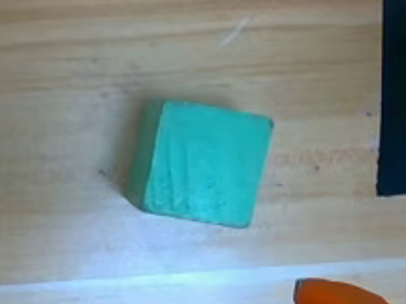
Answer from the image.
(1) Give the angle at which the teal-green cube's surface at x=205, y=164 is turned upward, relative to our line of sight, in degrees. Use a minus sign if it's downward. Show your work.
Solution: Normal (right, down, forward): [0.24, 0.05, -0.97]
Result: -4
